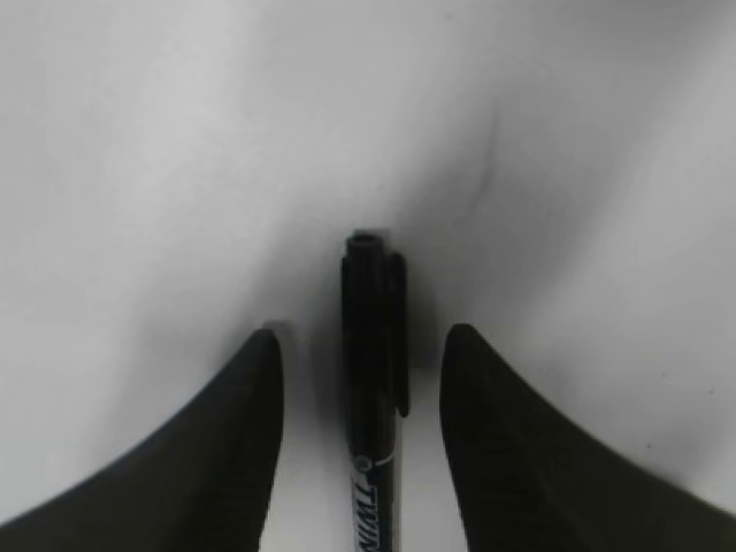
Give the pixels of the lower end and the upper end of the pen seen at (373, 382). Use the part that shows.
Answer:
(372, 551) and (374, 234)
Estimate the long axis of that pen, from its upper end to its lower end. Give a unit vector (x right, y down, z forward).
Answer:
x=0.00, y=0.94, z=0.35
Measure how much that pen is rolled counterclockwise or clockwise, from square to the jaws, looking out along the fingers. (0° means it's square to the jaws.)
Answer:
0°
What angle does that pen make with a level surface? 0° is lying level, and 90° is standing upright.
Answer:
3°
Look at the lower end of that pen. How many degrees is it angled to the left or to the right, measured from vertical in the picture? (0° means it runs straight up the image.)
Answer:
0°
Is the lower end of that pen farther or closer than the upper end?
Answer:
farther
